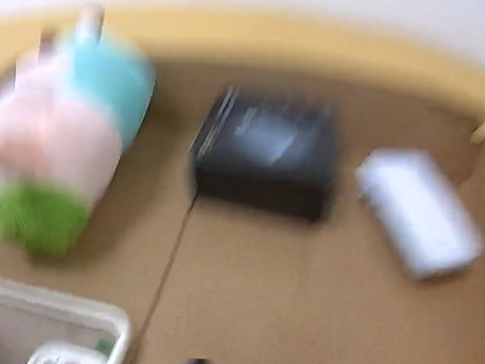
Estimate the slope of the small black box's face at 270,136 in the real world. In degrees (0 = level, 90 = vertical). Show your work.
Normal (right, down, forward): [0.04, -0.77, -0.64]
Up: [0.08, -0.76, -0.64]
Result: 2°
